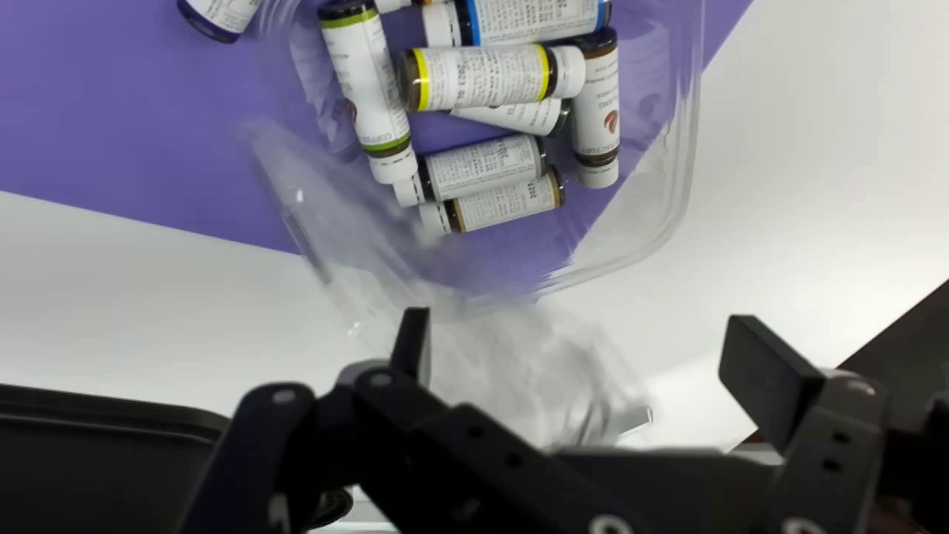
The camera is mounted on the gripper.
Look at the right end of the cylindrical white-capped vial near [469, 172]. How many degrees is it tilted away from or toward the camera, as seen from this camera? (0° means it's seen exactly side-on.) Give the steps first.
Ends: right [545, 150]; left [395, 193]
Axis, left to right (right, down, forward): (0.96, -0.27, -0.05)
Result: 0 degrees

